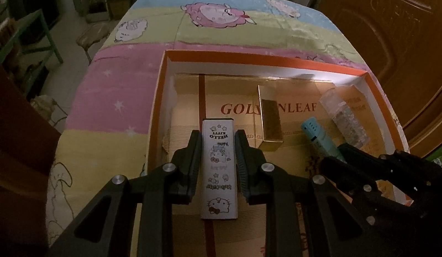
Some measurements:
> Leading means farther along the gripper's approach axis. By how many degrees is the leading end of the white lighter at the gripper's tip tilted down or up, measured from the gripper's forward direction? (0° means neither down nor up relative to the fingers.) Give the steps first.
Ends: upper (216, 118); lower (221, 219)
Axis, lower to upper (right, down, forward): x=-0.05, y=-0.91, z=0.41
Fingers: x=-0.02, y=-0.47, z=0.88
Result: 38° up
